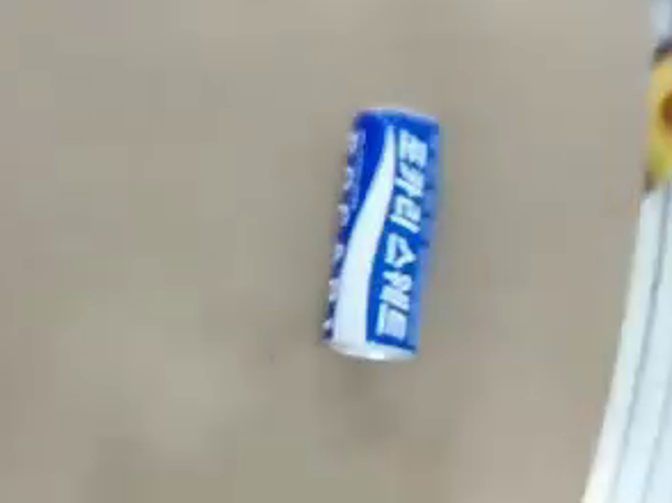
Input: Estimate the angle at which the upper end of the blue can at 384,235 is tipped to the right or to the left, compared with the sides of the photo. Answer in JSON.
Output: {"direction": "right", "degrees": 6}
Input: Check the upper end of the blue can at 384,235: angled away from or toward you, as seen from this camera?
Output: Away.
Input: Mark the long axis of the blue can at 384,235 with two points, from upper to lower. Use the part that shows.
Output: 396,110 and 368,359
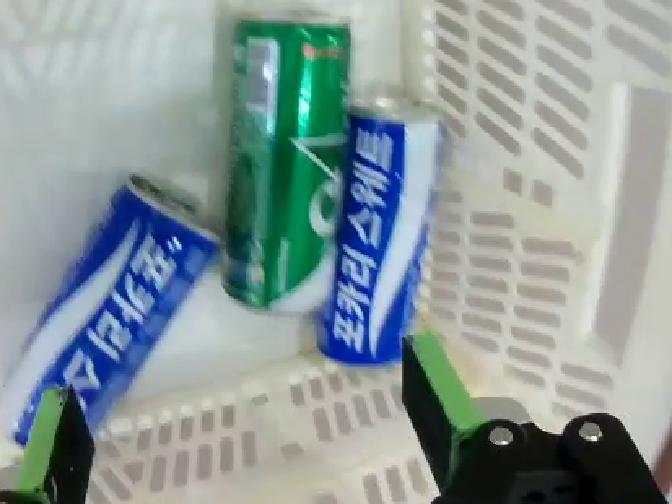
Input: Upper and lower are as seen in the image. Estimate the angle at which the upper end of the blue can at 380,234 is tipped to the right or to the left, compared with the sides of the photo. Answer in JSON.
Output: {"direction": "right", "degrees": 11}
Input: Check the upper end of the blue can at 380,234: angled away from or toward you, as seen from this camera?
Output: Toward.
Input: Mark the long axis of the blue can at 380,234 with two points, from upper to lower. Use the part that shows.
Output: 403,101 and 353,365
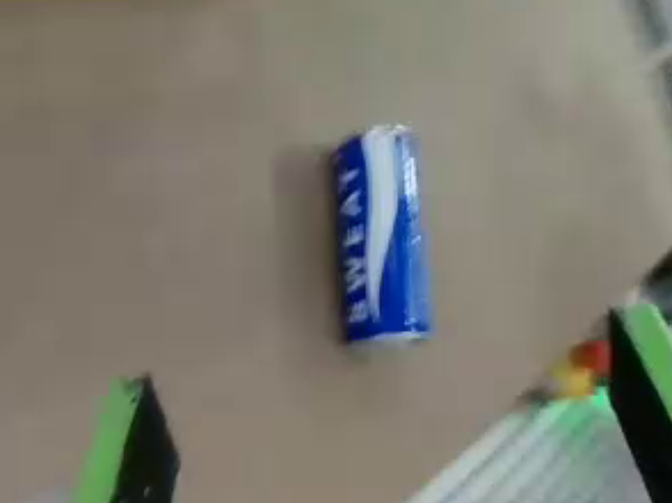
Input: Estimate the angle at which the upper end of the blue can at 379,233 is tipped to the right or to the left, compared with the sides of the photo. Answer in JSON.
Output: {"direction": "left", "degrees": 1}
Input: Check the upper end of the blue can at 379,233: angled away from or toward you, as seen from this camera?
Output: Away.
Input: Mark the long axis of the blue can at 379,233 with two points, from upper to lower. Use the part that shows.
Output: 377,126 and 382,341
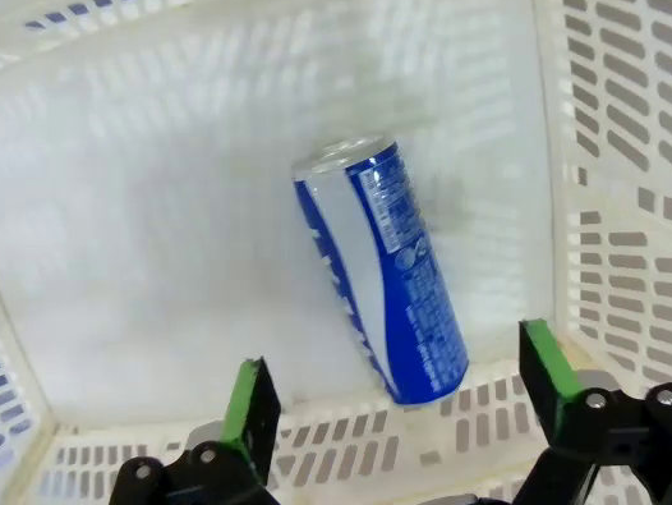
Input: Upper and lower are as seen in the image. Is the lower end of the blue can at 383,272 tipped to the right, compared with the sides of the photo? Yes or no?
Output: Yes.
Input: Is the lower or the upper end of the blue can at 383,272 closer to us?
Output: Upper.
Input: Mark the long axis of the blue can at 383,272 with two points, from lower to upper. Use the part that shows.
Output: 434,400 and 334,143
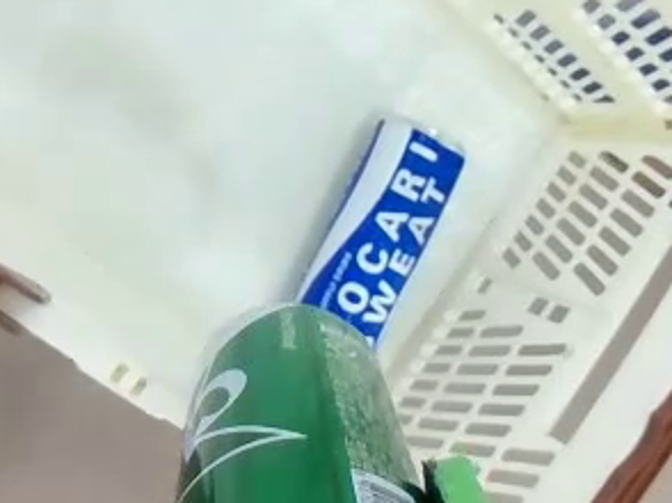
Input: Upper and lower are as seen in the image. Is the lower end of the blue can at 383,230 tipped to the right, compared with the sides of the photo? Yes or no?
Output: No.
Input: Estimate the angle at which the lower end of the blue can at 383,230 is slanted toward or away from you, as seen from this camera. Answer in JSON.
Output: {"direction": "toward", "degrees": 5}
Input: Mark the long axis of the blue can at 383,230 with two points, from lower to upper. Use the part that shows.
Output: 333,325 and 433,134
